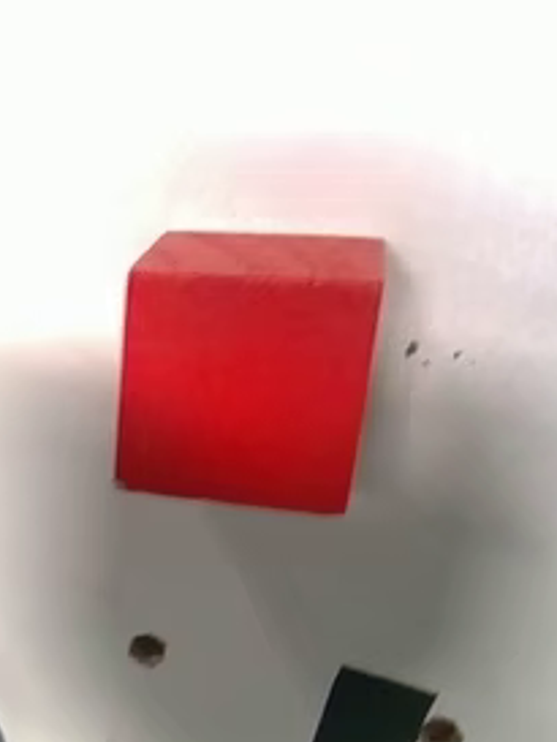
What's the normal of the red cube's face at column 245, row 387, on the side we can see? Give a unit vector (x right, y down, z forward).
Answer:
x=-0.05, y=0.25, z=-0.97
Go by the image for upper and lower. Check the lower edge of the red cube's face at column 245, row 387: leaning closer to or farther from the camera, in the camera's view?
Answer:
farther from the camera
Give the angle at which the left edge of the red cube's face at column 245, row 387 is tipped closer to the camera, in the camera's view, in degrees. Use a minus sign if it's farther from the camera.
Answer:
-4
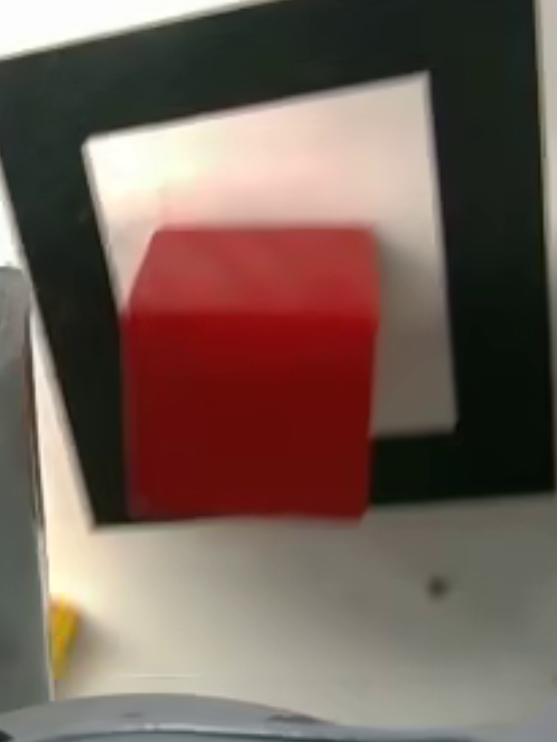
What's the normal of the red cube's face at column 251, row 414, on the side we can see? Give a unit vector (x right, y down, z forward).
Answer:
x=-0.03, y=0.45, z=-0.89
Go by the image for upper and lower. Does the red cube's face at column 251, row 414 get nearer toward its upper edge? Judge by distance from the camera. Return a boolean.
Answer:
true
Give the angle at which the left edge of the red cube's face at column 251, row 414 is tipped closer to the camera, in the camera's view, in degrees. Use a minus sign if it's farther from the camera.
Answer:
-3
